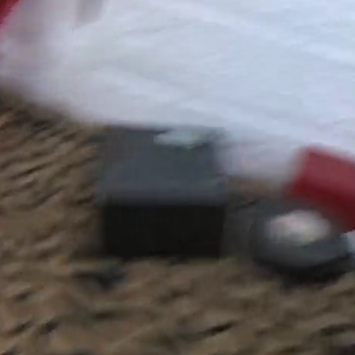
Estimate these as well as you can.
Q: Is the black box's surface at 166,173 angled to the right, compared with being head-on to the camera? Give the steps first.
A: Normal (right, down, forward): (0.09, -0.85, -0.52)
Result: yes
